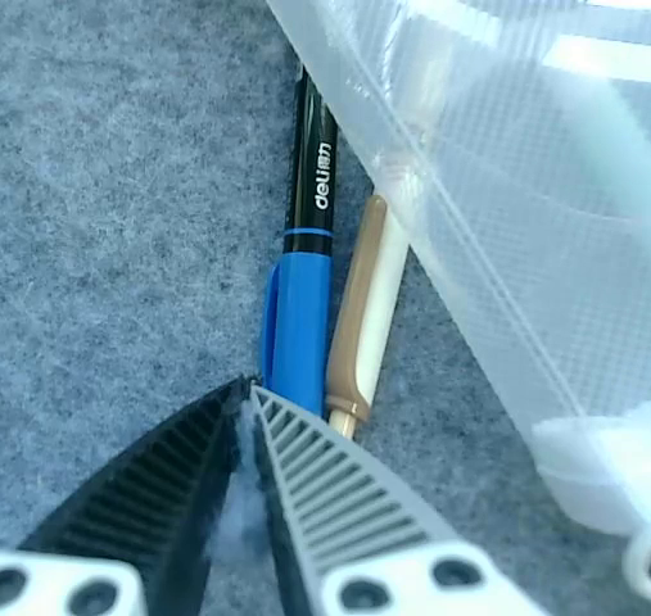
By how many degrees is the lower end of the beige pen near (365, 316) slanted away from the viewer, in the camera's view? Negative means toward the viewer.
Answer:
-5
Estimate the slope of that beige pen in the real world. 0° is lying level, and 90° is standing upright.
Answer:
0°.
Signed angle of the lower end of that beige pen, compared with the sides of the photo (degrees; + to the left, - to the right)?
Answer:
11
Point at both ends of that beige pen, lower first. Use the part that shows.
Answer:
(343, 436) and (389, 196)
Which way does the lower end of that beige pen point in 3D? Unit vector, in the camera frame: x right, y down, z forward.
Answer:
[-0.19, 0.98, -0.08]
